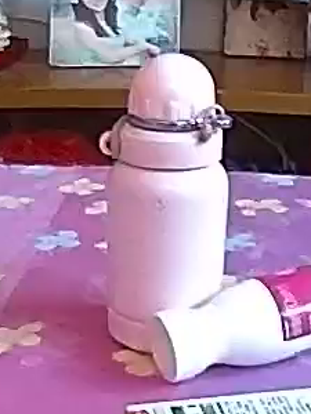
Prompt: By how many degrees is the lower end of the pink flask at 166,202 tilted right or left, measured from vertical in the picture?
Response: 4 degrees left.

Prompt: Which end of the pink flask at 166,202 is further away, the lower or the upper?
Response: Lower.

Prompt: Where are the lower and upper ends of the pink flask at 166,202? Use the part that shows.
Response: 158,351 and 177,54

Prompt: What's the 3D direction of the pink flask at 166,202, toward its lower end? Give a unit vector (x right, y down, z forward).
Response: x=-0.05, y=0.98, z=0.21

